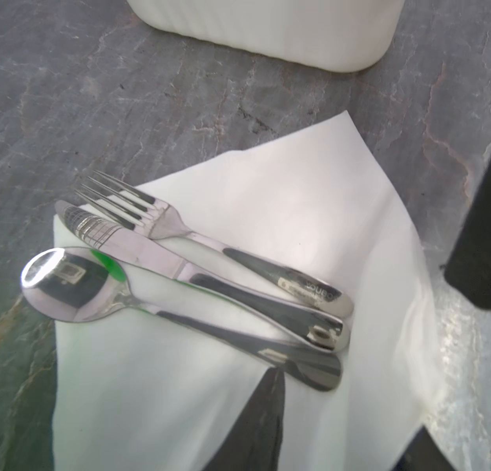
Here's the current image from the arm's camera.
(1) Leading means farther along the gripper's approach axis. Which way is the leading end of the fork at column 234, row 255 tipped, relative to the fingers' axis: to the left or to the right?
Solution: to the left
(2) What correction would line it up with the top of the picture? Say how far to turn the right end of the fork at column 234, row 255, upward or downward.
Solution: turn it 25° upward
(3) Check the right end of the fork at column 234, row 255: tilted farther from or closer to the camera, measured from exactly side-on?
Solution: closer to the camera
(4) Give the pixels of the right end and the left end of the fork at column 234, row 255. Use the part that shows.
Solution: column 353, row 309 and column 79, row 184
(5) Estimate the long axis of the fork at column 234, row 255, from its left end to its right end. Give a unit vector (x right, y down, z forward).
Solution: x=0.85, y=0.36, z=-0.38
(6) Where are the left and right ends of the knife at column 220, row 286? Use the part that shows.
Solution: column 49, row 211 and column 348, row 342
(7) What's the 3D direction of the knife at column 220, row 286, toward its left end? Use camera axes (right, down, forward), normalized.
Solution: x=-0.86, y=-0.34, z=0.38
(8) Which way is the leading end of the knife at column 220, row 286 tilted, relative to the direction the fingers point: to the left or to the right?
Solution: to the left
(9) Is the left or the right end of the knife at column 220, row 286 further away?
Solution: the left end
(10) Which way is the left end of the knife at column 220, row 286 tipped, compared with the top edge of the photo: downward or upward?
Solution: upward
